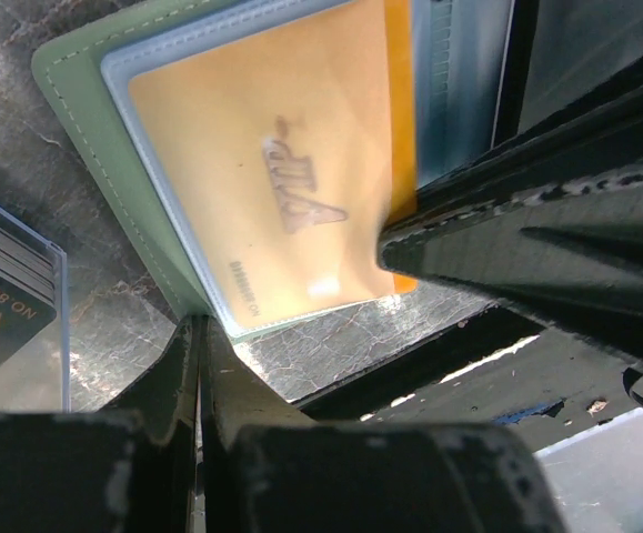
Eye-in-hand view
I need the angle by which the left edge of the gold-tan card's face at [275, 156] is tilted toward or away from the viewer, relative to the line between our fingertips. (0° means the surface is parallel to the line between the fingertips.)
3° toward the viewer
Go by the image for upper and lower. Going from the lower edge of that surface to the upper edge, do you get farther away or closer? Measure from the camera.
closer
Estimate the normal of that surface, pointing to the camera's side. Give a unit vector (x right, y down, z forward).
(0.23, 0.67, -0.71)
